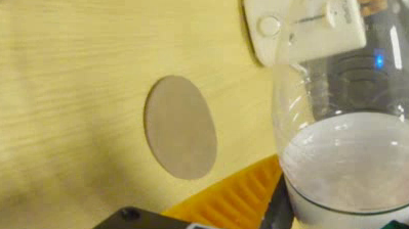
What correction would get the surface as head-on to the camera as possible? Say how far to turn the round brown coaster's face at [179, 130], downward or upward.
turn it down by 5 deg

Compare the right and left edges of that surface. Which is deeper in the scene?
right

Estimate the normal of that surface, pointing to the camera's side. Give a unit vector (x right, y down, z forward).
(0.81, -0.09, -0.57)

